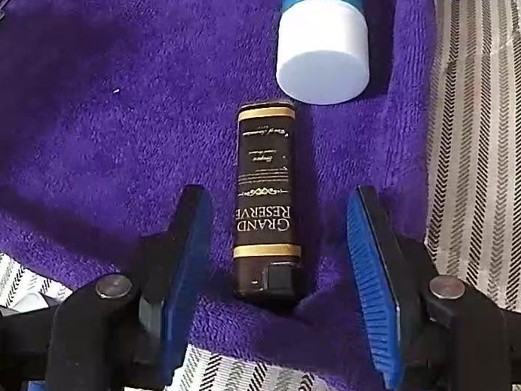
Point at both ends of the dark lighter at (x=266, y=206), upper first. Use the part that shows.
(x=265, y=101) and (x=267, y=310)
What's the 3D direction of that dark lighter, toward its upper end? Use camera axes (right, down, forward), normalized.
[0.00, -0.91, 0.41]
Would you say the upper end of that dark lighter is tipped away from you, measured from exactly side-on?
Yes.
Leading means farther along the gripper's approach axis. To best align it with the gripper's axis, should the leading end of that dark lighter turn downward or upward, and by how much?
Turn it 37° down.
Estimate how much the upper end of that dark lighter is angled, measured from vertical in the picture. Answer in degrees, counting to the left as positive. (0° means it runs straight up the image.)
0
